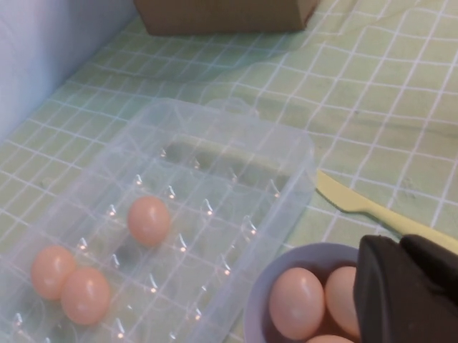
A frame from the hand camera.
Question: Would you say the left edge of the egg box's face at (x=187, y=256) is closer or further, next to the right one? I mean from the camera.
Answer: Further.

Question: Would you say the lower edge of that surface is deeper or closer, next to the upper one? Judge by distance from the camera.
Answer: Closer.

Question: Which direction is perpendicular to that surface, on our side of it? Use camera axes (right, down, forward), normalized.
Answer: x=-0.29, y=-0.63, z=-0.72

